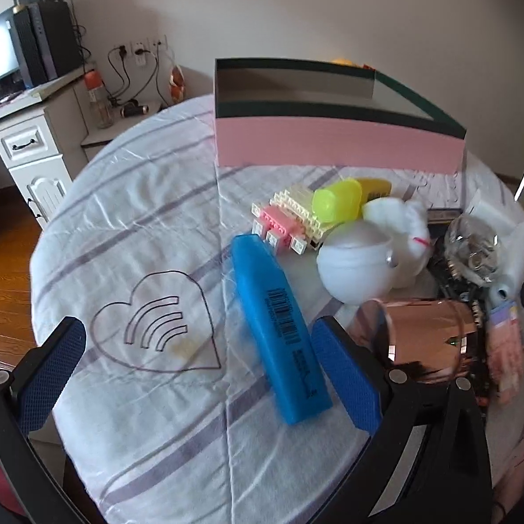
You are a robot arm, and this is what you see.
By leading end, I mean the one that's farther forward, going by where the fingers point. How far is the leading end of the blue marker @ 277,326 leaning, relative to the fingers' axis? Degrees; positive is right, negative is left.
-13
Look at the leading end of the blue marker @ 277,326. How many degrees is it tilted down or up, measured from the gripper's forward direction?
Up by 34 degrees.
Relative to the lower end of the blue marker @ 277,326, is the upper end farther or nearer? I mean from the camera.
Farther.
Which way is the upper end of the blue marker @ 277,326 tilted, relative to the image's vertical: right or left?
Left.
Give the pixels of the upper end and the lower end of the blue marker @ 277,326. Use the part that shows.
241,234 and 307,418
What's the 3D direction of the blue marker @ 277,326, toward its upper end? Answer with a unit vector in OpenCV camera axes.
(-0.34, -0.79, 0.51)
